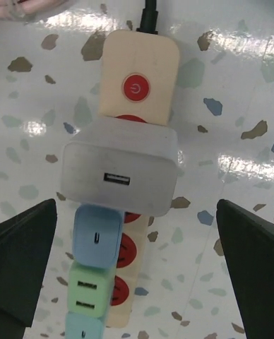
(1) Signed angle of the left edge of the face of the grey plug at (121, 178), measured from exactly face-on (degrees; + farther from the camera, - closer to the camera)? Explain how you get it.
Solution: Normal (right, down, forward): x=-0.13, y=0.36, z=-0.92
Result: 11
